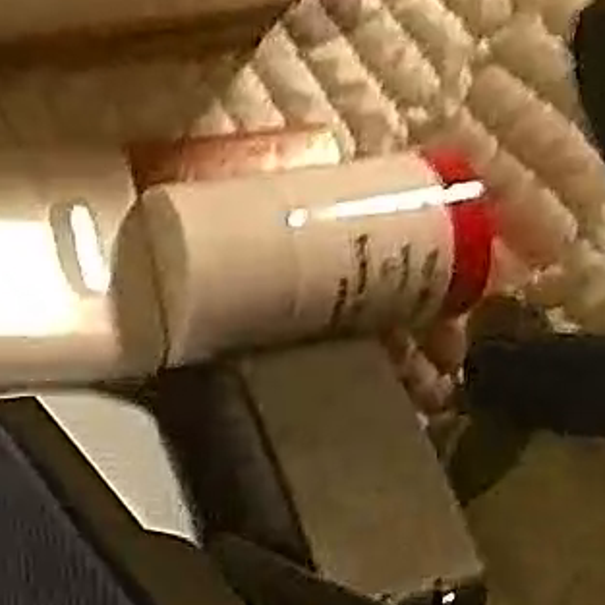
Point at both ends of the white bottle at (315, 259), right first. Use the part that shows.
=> (496, 222) and (131, 290)
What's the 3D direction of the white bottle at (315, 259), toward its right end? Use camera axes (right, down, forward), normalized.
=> [0.89, -0.13, 0.44]
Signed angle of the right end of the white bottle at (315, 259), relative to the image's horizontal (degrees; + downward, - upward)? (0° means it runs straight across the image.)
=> -10
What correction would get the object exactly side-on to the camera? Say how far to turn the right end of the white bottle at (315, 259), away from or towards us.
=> Turn it 28° towards us.
